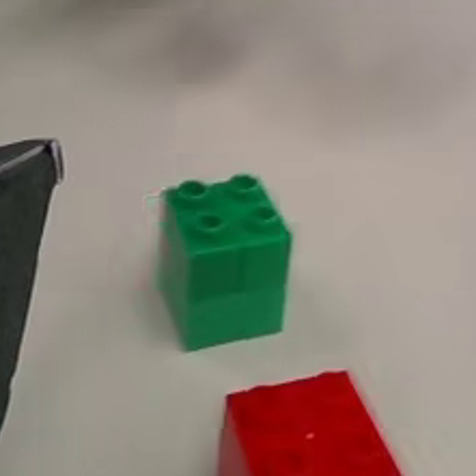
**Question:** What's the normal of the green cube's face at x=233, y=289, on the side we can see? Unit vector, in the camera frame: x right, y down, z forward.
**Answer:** x=0.32, y=0.59, z=-0.74

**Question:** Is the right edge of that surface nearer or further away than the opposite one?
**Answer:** further away

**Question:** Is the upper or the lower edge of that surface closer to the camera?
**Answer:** the upper edge

